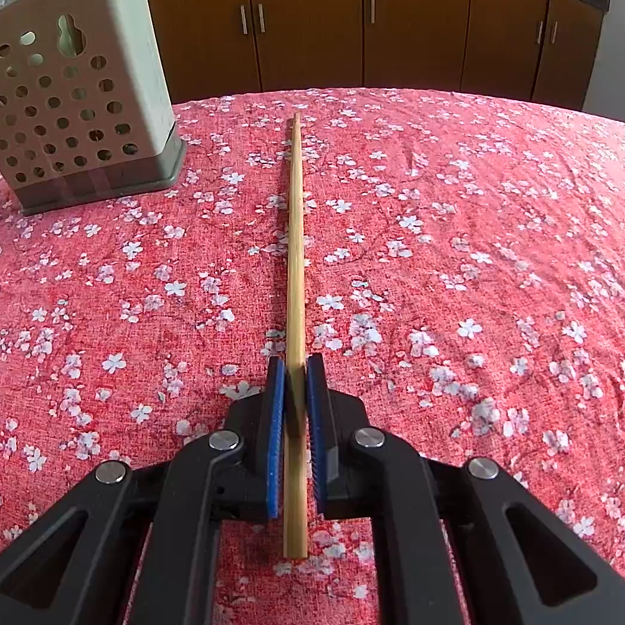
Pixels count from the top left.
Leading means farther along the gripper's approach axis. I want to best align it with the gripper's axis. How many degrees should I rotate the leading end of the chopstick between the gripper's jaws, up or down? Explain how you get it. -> Ends: upper (296,111); lower (295,558)
Axis, lower to upper (right, down, forward): x=-0.03, y=-0.83, z=0.56
Fingers: x=-0.05, y=-0.35, z=0.94
Result: turn it 36° down
